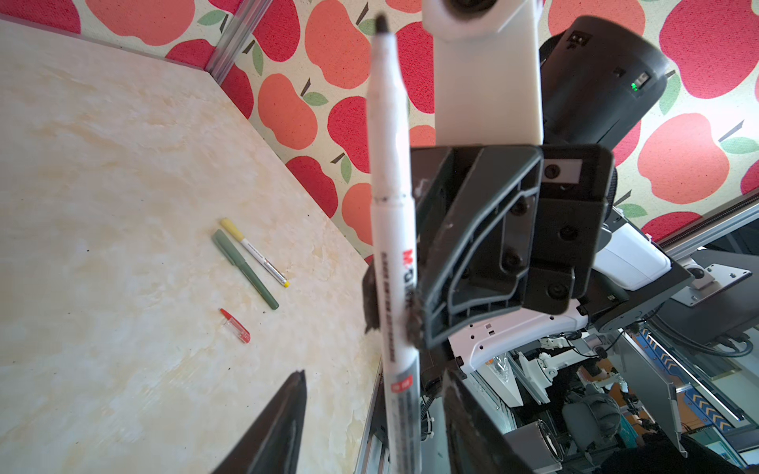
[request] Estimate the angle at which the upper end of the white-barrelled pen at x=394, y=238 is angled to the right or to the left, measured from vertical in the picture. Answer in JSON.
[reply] {"direction": "left", "degrees": 3}
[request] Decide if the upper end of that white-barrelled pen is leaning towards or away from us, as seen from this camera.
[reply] towards
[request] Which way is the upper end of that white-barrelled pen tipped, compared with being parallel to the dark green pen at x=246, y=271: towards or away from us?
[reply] towards
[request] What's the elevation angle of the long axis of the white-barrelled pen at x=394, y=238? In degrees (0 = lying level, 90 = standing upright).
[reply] 38 degrees
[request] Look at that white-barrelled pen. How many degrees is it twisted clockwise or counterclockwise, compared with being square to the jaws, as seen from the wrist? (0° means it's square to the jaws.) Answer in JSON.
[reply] {"direction": "CCW", "degrees": 4}
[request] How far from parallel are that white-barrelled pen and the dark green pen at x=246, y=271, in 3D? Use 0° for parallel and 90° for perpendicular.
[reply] 36 degrees
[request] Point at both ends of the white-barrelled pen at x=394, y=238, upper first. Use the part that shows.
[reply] x=384, y=14 and x=404, y=473
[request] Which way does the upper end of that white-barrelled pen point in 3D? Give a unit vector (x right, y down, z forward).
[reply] (-0.06, -0.95, -0.31)
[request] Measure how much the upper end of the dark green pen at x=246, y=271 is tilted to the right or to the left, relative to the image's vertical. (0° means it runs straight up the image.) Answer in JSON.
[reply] {"direction": "left", "degrees": 40}
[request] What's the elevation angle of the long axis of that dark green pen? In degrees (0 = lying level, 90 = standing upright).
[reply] 1 degree
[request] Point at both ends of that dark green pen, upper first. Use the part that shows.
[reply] x=214, y=232 and x=277, y=308
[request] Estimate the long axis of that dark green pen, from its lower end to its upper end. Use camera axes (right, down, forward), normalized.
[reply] (-0.63, -0.77, -0.12)
